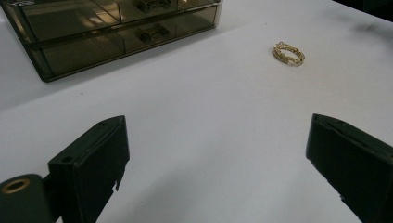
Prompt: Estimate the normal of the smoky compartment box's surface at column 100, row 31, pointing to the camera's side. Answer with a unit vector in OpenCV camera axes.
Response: (0.69, 0.58, -0.43)

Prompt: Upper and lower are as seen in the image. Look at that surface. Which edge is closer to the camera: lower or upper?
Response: upper

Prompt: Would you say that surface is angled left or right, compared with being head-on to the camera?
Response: right

